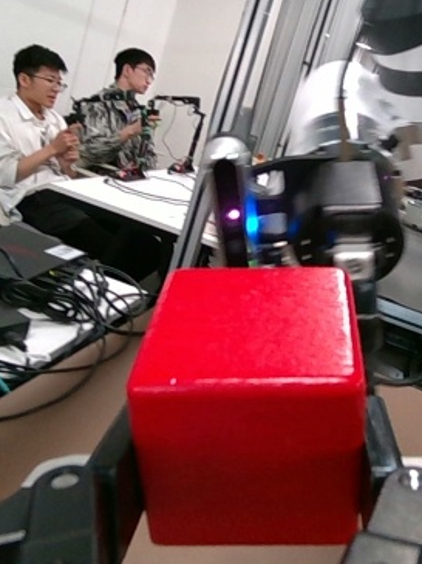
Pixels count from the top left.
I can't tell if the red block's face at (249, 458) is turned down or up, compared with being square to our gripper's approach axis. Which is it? Down
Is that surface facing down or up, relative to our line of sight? Down
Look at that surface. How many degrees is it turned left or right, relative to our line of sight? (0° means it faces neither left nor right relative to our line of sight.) Left by 6°
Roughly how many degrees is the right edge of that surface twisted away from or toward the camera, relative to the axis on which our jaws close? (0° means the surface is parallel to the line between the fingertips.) Toward the camera by 1°
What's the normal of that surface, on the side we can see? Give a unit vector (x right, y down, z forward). x=-0.14, y=0.50, z=-0.85
